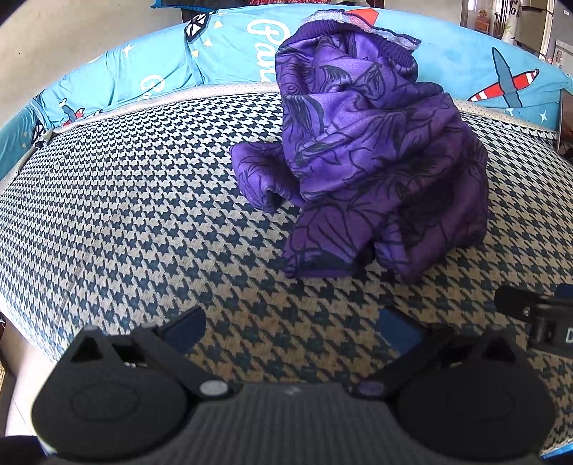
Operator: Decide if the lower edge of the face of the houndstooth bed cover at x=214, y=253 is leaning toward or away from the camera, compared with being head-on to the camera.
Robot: toward the camera
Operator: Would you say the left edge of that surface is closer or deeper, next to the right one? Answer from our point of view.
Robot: deeper
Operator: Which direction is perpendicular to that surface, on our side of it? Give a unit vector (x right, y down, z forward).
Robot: (-0.11, -0.60, -0.79)
